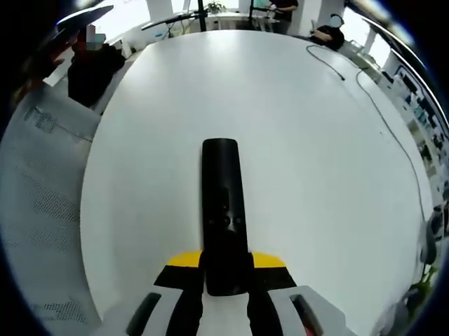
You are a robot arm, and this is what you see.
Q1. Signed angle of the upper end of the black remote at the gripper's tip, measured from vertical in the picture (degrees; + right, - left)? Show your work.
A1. Ends: upper (x=221, y=138); lower (x=228, y=295)
Result: -3

